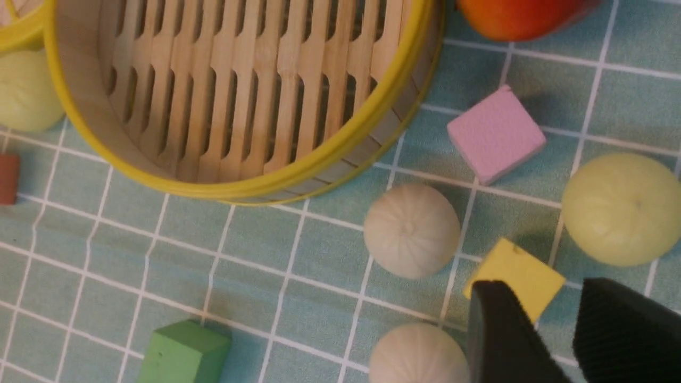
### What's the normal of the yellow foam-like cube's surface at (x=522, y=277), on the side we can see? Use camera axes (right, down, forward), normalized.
(-0.28, -0.07, -0.96)

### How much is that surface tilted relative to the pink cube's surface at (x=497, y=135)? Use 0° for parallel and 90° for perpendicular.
0°

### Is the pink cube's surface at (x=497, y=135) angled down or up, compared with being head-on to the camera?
up

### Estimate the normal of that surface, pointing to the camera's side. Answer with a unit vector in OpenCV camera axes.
(-0.28, -0.08, -0.96)

